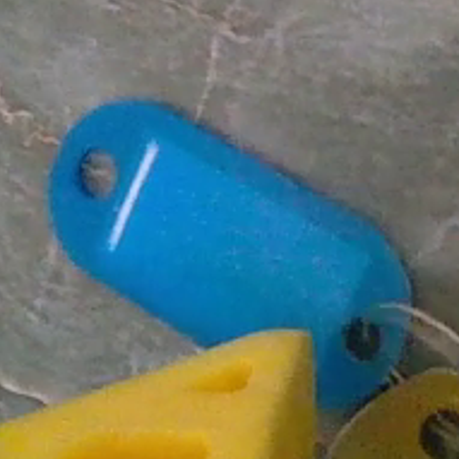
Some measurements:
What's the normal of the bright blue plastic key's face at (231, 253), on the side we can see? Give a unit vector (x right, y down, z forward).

(-0.52, 0.09, -0.85)

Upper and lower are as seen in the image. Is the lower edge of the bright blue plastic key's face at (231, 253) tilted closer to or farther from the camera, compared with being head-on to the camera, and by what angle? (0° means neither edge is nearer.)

8 deg farther

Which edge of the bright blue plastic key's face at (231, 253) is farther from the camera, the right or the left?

left

